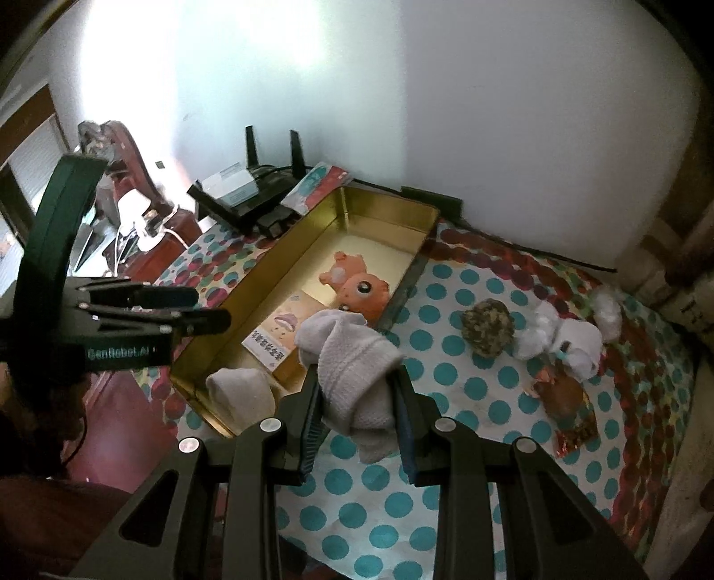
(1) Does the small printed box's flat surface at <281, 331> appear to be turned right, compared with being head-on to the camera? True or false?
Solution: false
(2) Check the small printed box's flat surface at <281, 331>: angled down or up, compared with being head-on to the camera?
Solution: up
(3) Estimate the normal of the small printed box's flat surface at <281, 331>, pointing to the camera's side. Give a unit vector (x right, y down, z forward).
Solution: x=-0.10, y=-0.61, z=-0.78
